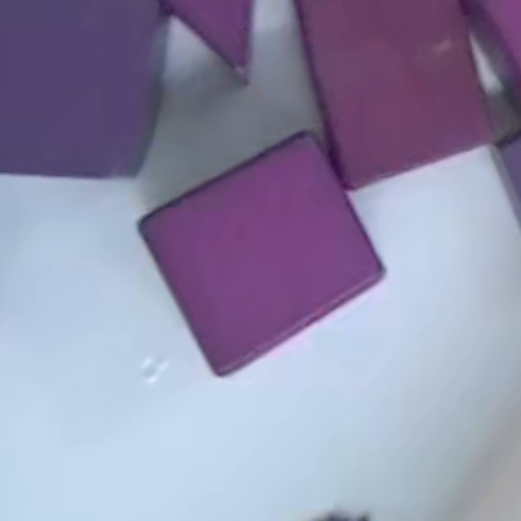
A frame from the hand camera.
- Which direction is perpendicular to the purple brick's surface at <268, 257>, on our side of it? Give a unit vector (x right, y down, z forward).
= x=0.00, y=0.08, z=-1.00
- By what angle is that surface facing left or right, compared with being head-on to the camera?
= 0 degrees.
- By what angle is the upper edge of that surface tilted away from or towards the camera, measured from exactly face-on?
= 4 degrees towards.
